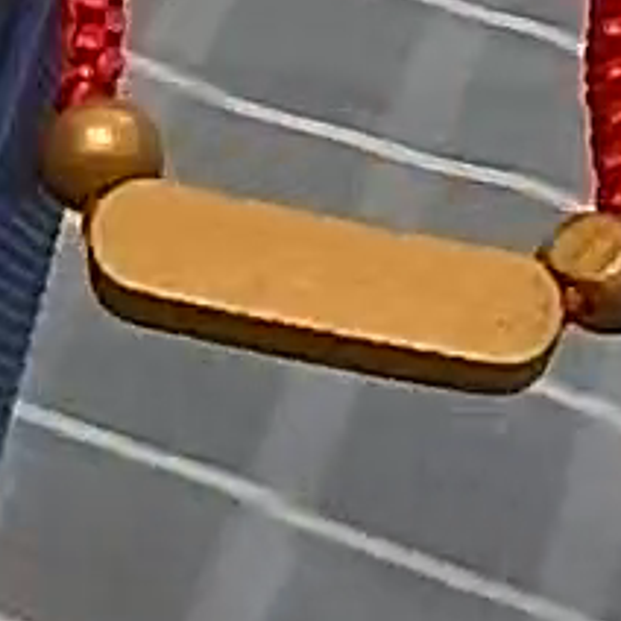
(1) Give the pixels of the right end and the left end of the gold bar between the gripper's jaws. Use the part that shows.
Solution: (560, 337) and (83, 229)
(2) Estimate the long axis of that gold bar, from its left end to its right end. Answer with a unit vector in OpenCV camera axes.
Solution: [0.97, 0.22, 0.03]
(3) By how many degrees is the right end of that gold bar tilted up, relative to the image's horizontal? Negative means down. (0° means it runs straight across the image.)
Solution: -13
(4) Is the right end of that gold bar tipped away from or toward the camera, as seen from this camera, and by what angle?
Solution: Away by 2 degrees.
